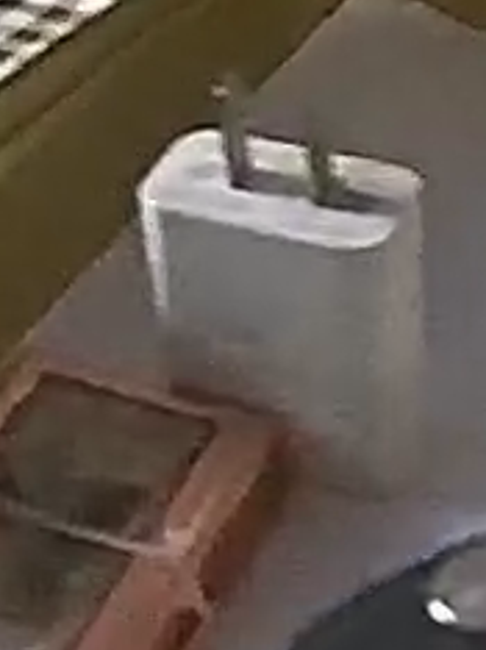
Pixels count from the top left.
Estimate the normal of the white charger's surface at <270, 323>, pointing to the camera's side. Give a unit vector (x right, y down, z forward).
x=-0.42, y=0.58, z=-0.70
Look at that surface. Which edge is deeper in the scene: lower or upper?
lower
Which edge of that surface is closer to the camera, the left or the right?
right
